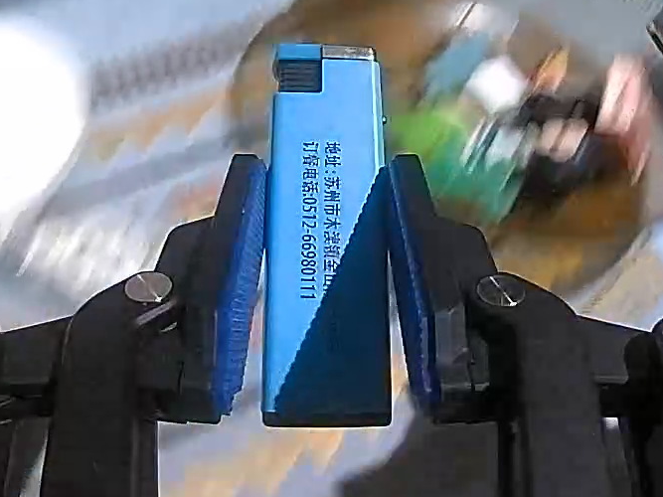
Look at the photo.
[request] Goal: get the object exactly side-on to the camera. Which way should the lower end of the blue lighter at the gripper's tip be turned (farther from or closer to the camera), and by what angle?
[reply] Turn it farther from the camera by 21 degrees
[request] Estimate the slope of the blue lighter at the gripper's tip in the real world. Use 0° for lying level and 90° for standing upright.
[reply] 11 degrees
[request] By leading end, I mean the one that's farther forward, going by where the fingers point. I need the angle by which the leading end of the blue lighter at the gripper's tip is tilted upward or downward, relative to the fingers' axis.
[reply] Up by 35 degrees
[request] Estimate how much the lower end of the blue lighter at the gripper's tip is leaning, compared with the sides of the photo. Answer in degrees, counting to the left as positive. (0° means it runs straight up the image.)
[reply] 0
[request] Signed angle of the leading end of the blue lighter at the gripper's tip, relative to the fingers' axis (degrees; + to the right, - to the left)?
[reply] 1
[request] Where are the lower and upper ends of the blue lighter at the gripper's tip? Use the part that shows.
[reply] (x=324, y=427) and (x=325, y=43)
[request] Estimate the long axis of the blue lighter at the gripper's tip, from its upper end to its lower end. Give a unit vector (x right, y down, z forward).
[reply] [0.00, 0.95, -0.30]
